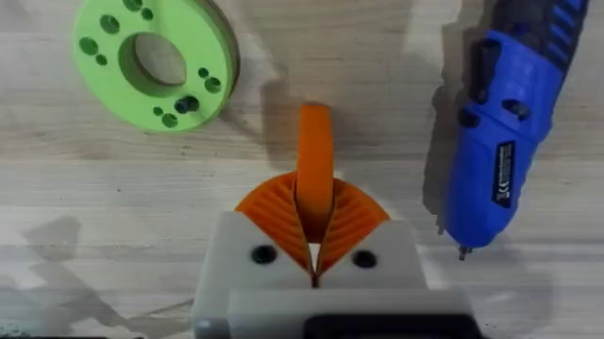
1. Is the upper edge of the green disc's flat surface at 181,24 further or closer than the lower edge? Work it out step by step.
Normal (right, down, forward): (-0.01, 0.57, -0.82)
Result: Closer.
